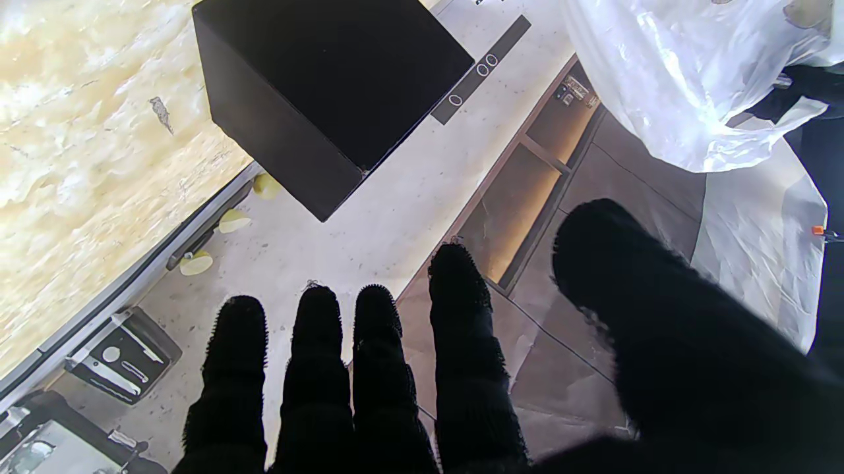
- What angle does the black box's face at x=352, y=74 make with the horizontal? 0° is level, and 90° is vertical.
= 89 degrees
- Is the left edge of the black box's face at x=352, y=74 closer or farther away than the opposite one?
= Closer
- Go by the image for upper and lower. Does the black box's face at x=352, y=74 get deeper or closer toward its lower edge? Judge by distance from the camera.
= Closer
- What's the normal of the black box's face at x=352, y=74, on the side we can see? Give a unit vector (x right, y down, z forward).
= x=0.43, y=-0.16, z=-0.89
